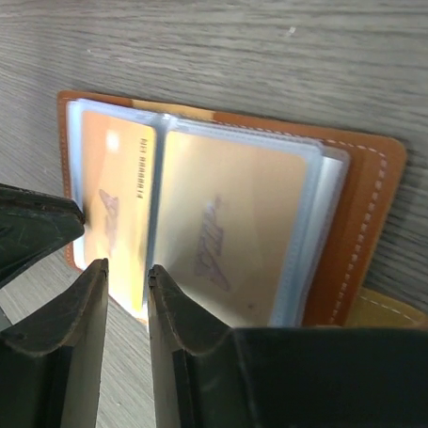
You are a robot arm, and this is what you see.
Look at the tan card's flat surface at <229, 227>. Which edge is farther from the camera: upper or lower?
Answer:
Lower.
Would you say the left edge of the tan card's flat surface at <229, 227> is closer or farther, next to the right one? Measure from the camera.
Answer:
Farther.
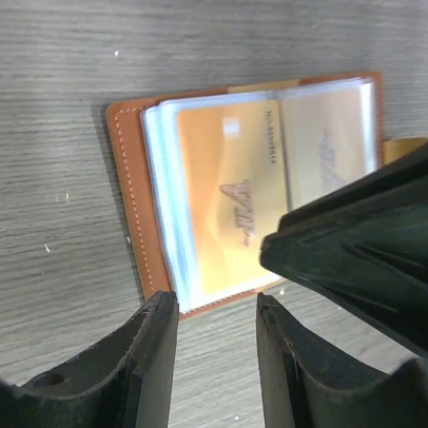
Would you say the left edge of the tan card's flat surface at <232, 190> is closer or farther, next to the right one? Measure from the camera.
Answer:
Closer.
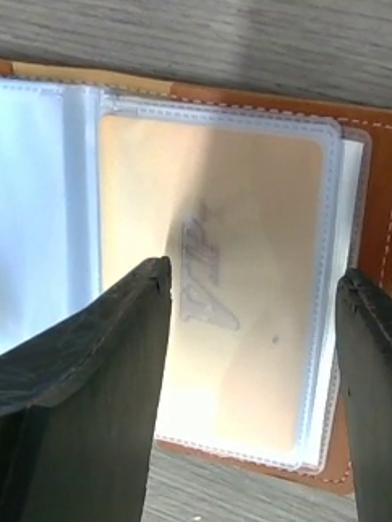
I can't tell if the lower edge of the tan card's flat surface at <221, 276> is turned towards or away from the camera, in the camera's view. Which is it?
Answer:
Away.
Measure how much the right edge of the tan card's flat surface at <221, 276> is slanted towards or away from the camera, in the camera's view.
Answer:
Towards by 20°.
